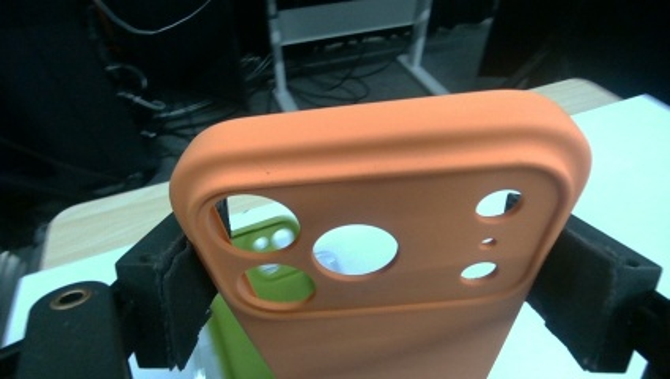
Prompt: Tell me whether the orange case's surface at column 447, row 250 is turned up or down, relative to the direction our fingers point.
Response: down

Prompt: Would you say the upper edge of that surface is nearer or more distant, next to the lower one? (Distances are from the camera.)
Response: nearer

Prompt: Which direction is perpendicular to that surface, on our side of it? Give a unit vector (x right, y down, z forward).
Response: [0.00, 0.62, -0.79]

